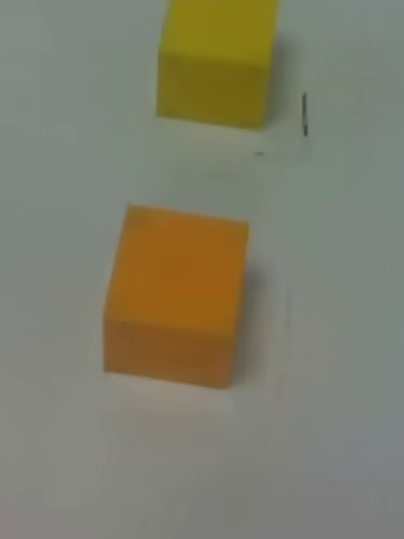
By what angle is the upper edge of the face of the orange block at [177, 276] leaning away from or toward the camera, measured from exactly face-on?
away from the camera by 26 degrees
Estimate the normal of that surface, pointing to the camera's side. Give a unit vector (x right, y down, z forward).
x=0.04, y=-0.45, z=-0.89
